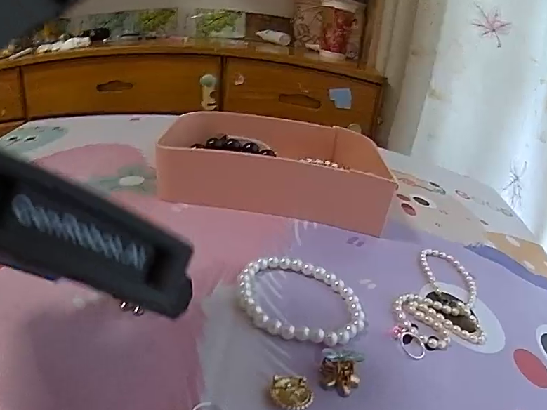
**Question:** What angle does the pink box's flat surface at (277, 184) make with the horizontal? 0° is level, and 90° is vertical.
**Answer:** 89°

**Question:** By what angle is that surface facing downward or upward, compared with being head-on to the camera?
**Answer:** downward by 23°

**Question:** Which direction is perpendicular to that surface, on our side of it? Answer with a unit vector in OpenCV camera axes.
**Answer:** [-0.05, 0.44, -0.90]

